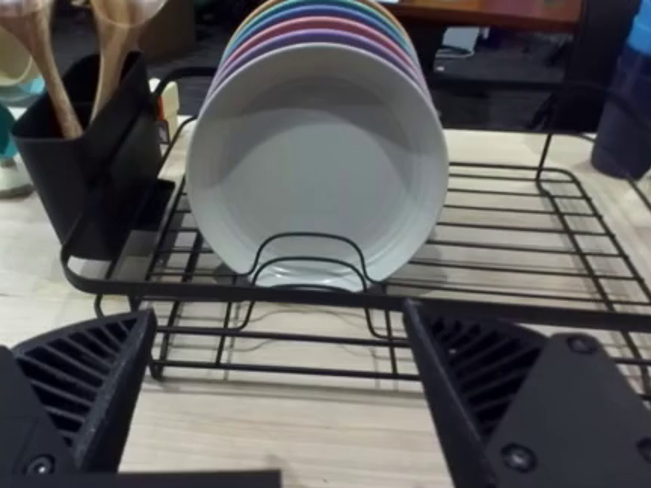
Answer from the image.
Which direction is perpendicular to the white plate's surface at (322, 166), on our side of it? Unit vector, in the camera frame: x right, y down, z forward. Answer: [0.01, 0.35, -0.94]
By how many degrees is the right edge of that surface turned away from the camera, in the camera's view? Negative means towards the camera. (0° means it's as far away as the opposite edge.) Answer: 0
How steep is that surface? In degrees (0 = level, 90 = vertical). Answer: 73 degrees
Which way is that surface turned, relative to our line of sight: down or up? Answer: Down
